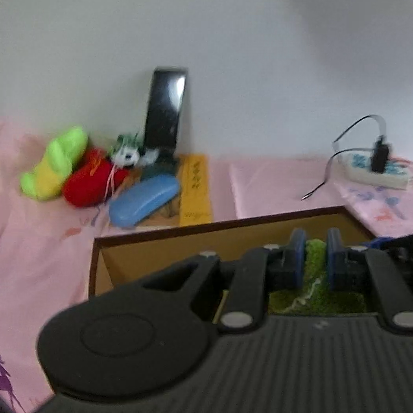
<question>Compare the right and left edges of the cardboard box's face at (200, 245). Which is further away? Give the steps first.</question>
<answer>Normal (right, down, forward): (0.17, 0.49, -0.86)
Result: the right edge</answer>
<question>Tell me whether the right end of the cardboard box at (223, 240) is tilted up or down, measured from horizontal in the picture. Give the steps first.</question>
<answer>Ends: right (367, 207); left (81, 262)
Result: up</answer>
